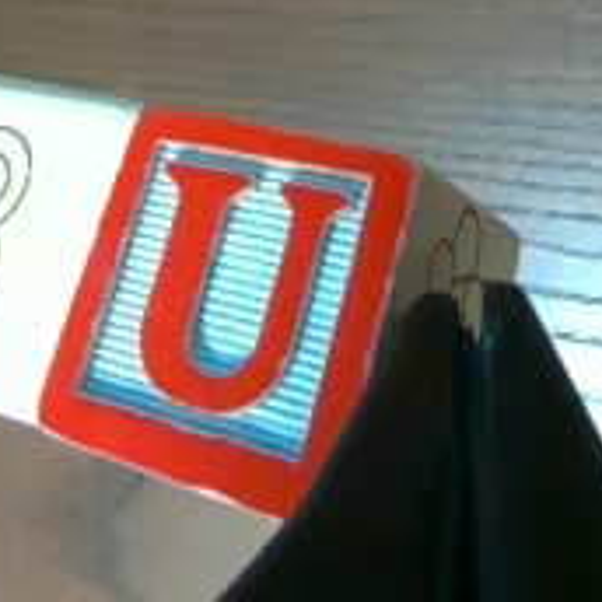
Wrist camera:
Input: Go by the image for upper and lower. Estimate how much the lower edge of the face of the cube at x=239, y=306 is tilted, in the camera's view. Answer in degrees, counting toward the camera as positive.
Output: 7
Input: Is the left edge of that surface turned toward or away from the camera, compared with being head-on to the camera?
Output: Away
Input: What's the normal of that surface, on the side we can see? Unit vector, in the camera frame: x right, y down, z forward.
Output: (-0.43, -0.11, -0.89)
